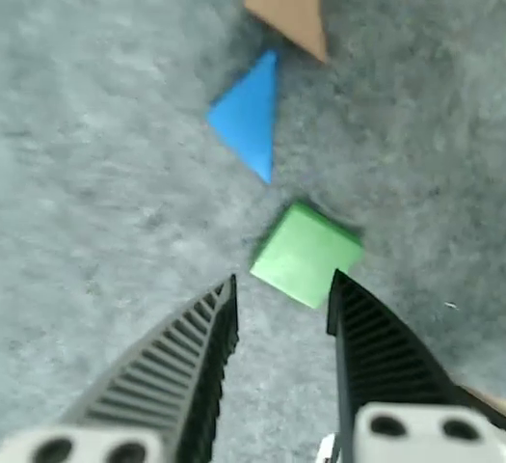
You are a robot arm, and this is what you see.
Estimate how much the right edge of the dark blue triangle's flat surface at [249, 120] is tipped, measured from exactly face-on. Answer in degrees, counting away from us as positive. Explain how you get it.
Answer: Normal (right, down, forward): [-0.11, 0.32, -0.94]
Result: -7
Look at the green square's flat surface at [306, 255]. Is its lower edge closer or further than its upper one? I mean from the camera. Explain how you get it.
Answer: Normal (right, down, forward): [-0.07, 0.25, -0.97]
Result: Further
